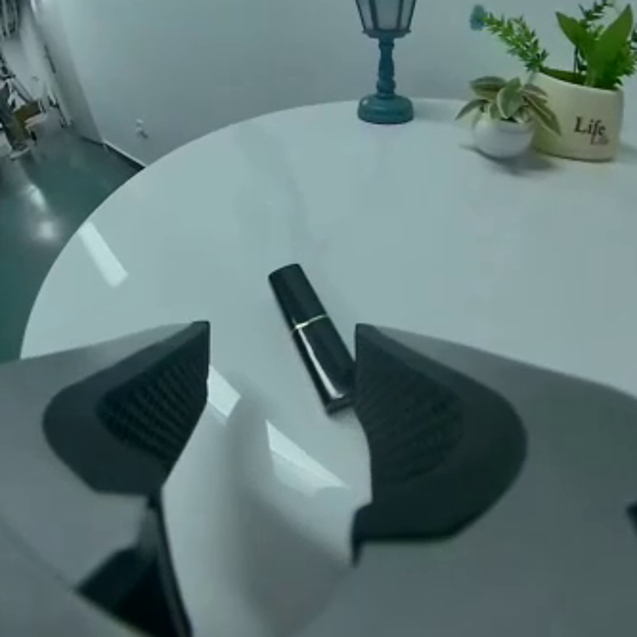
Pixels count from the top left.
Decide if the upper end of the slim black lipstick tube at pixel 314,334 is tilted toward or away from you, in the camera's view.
Away.
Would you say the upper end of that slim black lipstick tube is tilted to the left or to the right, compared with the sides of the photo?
Left.
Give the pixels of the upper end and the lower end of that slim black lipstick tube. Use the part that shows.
283,267 and 349,405
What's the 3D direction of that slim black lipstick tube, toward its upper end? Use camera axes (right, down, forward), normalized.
(-0.40, -0.81, 0.43)
